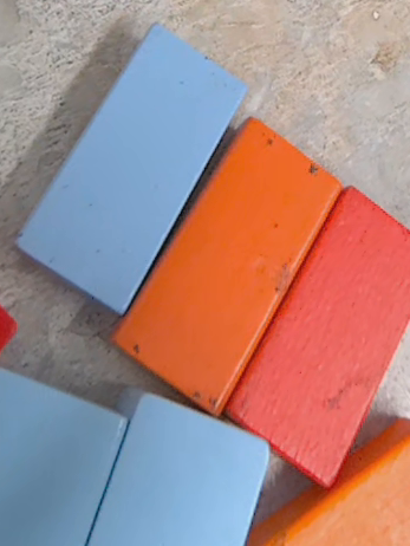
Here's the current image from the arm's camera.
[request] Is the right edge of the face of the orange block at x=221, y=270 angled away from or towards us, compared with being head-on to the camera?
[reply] away
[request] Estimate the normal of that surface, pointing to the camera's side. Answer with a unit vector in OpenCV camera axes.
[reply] x=0.22, y=-0.06, z=-0.97
